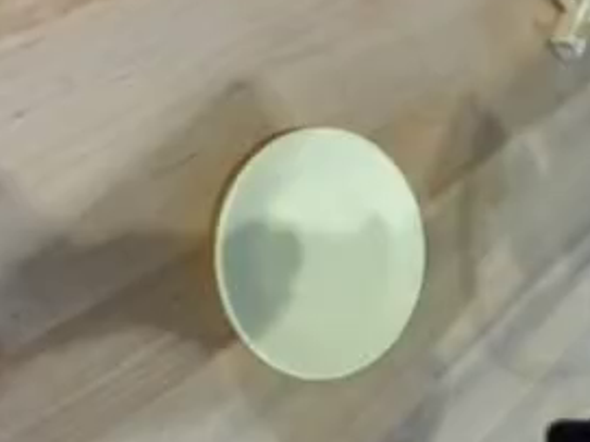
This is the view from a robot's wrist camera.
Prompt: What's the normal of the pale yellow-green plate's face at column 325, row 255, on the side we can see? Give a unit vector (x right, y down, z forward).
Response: [0.55, 0.03, -0.83]

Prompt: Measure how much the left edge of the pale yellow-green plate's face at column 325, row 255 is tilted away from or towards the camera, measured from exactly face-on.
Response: towards by 36°

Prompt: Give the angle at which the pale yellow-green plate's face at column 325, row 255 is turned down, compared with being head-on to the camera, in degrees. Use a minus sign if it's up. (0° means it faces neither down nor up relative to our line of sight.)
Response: 4

